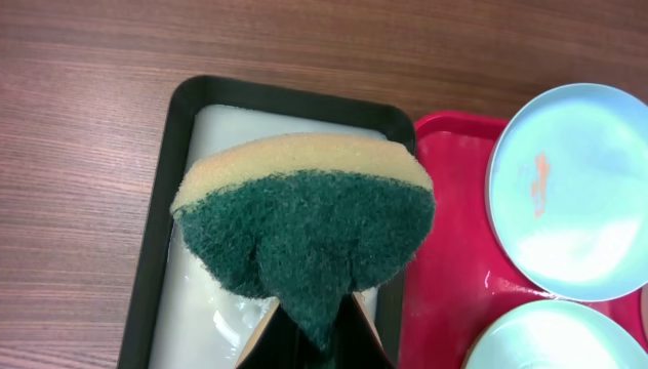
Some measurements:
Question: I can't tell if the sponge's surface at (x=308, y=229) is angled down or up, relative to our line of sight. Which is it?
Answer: Down.

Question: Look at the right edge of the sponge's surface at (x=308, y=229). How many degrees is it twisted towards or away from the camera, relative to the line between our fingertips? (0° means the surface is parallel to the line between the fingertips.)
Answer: 5° away.

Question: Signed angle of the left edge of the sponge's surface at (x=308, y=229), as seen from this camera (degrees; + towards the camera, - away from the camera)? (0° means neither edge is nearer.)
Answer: 4

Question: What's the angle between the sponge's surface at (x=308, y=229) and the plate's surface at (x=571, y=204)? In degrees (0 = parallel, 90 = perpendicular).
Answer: 21°.

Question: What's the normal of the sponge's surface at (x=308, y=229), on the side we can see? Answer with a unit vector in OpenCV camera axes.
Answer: x=0.10, y=0.32, z=-0.94

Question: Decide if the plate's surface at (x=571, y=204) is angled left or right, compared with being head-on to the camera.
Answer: Right.

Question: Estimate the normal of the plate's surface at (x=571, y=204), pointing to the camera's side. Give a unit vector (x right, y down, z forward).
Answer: x=0.10, y=-0.04, z=-0.99

